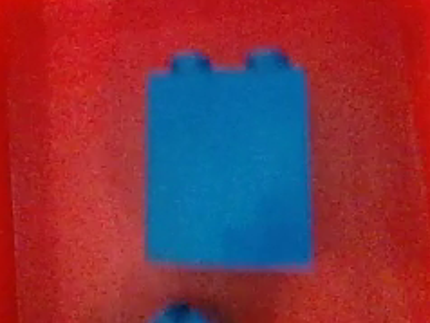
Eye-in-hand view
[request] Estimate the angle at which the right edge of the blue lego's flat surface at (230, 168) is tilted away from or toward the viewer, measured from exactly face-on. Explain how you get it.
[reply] Normal (right, down, forward): [-0.09, -0.14, -0.99]
Result: toward the viewer by 4 degrees
